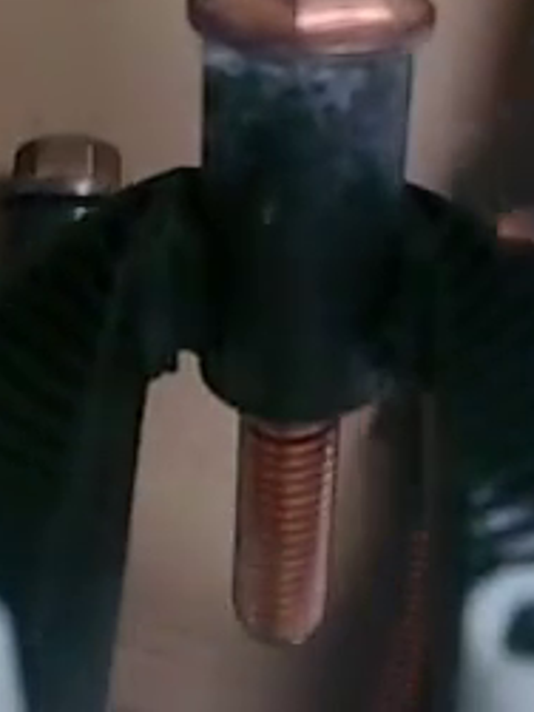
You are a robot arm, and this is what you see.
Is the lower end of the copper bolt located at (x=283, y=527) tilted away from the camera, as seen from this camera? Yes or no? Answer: yes
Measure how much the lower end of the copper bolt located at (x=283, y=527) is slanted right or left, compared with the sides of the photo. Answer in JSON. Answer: {"direction": "left", "degrees": 3}
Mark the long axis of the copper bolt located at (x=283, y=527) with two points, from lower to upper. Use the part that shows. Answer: (x=276, y=642) and (x=290, y=418)
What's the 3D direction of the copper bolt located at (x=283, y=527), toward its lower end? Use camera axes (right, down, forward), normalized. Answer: (-0.03, 0.77, 0.64)
